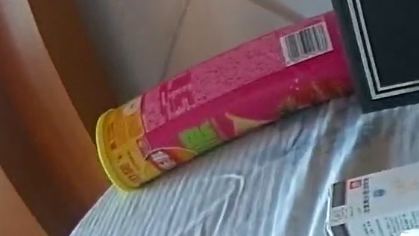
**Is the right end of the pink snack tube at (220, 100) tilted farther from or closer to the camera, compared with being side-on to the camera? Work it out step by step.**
Ends: right (345, 45); left (103, 168)
Axis, left to right (right, down, forward): [0.88, -0.40, -0.27]
Result: closer

